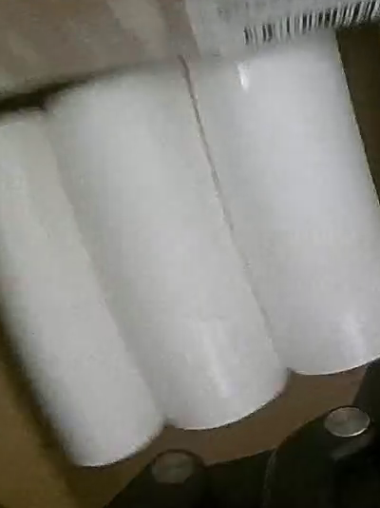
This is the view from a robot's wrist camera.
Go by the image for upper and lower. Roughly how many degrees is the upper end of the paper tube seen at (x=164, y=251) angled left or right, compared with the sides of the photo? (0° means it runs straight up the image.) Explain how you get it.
Ends: upper (x=118, y=73); lower (x=232, y=421)
Result: left by 18 degrees

